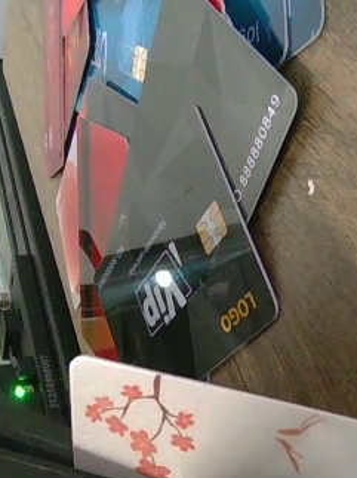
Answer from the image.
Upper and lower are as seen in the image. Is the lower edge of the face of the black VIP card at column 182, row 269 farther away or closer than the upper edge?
farther away
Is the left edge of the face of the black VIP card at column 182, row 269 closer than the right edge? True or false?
false
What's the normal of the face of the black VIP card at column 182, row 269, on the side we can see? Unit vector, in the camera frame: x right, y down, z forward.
(-0.87, 0.07, -0.48)
